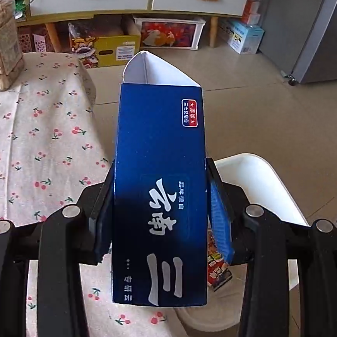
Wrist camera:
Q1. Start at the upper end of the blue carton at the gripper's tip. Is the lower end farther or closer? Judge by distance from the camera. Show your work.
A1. Ends: lower (161, 307); upper (158, 51)
Axis, upper to lower (right, down, forward): [0.02, 0.98, -0.19]
Result: closer

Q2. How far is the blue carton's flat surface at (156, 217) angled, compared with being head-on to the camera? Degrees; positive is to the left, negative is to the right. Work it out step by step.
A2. Normal (right, down, forward): [0.11, -0.17, -0.98]
Result: -4

